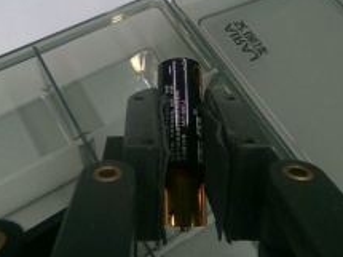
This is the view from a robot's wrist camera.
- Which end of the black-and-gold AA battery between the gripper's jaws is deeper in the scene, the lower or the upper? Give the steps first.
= Ends: upper (181,58); lower (188,229)
Axis, lower to upper (right, down, forward): (-0.03, -0.98, 0.21)
Result: Upper
